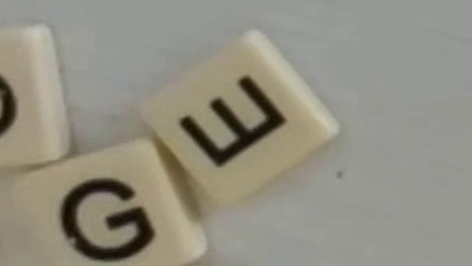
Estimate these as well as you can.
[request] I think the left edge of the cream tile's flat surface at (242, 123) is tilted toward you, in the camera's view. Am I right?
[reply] No
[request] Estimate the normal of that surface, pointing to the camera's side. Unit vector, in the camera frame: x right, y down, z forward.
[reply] [-0.39, 0.23, -0.89]
